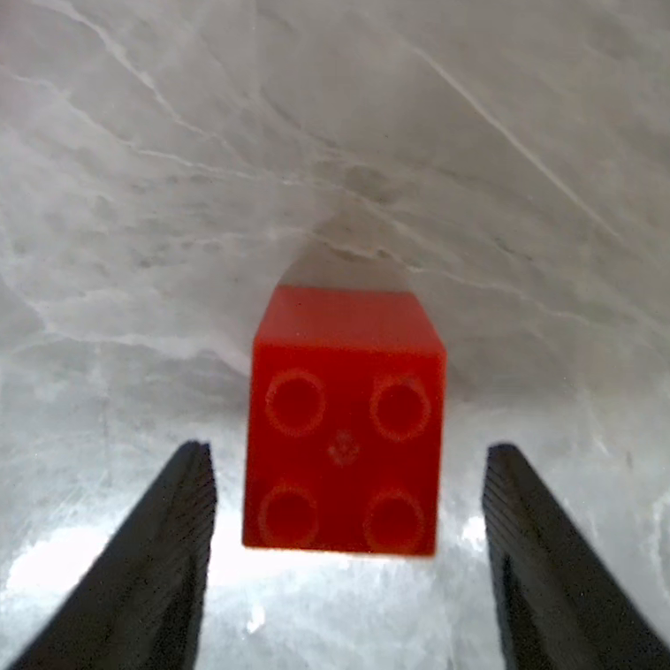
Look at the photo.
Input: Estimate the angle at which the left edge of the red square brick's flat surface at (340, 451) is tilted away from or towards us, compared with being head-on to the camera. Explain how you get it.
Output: Normal (right, down, forward): x=0.02, y=0.23, z=-0.97
Result: Towards by 2 degrees.
